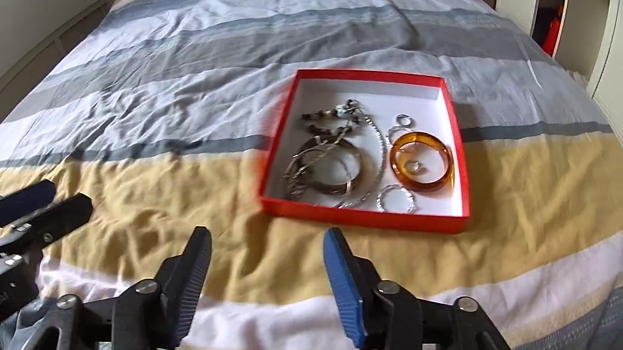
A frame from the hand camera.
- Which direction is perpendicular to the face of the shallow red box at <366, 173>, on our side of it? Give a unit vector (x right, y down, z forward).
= (-0.06, -0.56, -0.83)
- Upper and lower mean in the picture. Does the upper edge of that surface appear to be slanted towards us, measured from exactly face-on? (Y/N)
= N
